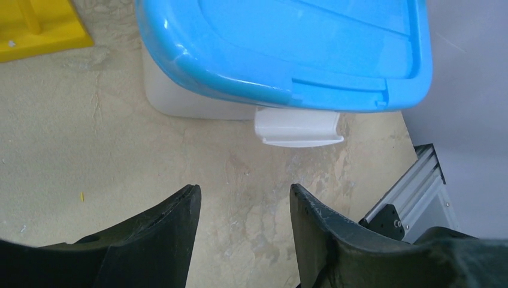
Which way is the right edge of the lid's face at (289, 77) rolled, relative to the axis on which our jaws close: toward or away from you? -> Away from me
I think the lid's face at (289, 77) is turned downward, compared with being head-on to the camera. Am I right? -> No
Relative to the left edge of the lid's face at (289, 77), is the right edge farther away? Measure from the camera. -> Yes
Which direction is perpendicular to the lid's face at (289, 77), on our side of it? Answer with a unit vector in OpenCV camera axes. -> [0.49, -0.19, -0.85]
